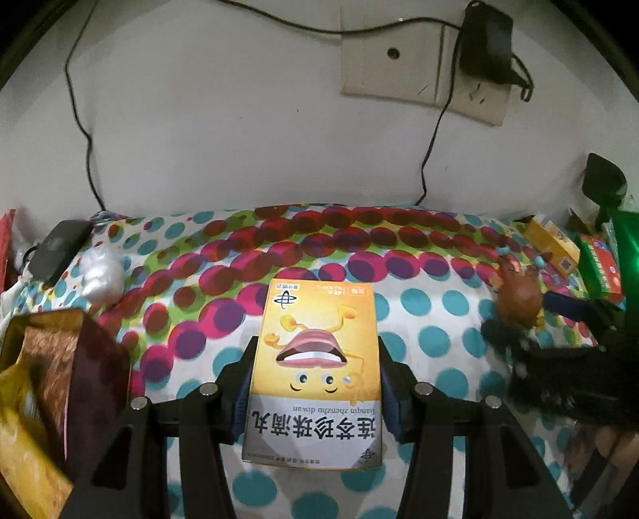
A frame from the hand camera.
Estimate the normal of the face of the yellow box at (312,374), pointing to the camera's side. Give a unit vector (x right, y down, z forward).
x=-0.04, y=-0.73, z=-0.68
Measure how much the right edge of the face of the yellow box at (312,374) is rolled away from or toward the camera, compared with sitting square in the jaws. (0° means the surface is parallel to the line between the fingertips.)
4 degrees toward
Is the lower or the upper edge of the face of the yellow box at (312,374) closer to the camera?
lower
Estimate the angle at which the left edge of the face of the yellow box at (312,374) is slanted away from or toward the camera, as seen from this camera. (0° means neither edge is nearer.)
4 degrees away
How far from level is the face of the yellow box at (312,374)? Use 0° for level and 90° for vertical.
4 degrees
